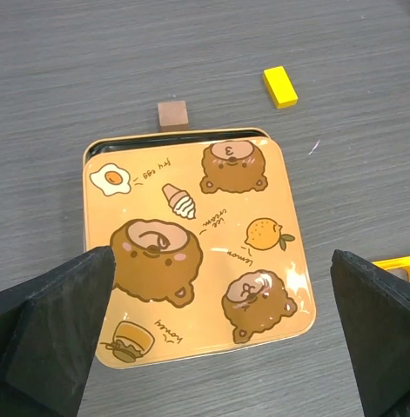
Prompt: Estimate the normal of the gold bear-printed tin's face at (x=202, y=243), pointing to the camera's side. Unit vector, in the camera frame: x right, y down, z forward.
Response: x=0.06, y=-0.30, z=-0.95

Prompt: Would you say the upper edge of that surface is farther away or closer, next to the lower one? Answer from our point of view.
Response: farther away

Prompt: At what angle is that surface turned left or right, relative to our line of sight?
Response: right by 3°

